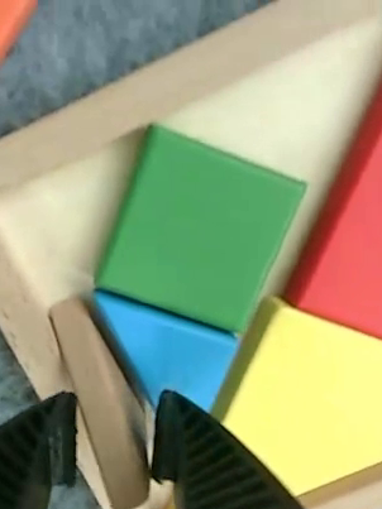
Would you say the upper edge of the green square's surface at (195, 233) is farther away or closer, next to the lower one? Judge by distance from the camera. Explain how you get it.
Normal (right, down, forward): x=0.17, y=0.25, z=-0.95
Result: closer
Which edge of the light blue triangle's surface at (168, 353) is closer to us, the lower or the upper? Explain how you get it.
Normal (right, down, forward): x=0.18, y=0.22, z=-0.96
Result: upper
